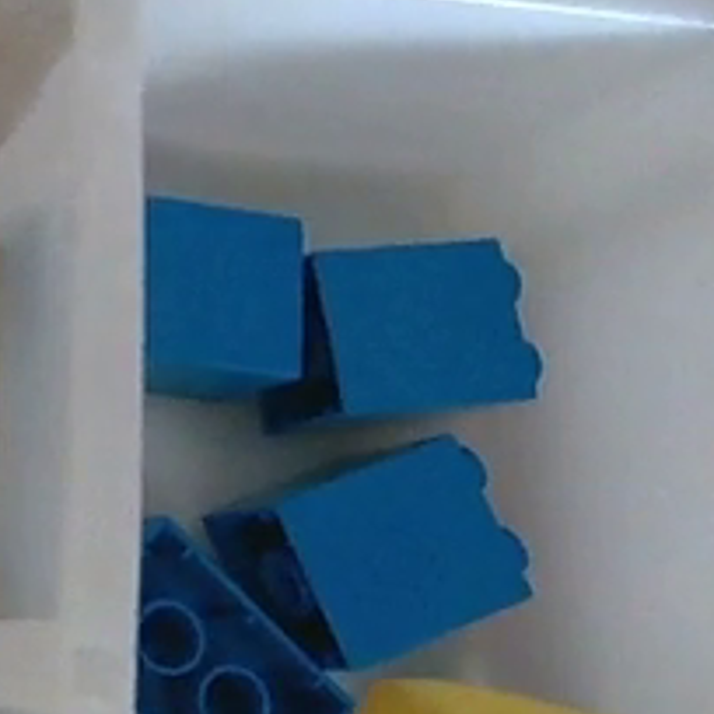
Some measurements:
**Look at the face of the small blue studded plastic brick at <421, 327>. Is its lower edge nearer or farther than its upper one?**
nearer

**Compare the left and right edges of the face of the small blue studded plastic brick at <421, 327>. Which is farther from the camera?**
right

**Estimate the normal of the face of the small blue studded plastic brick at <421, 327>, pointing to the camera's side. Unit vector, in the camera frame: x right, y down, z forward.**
x=0.51, y=-0.17, z=-0.85

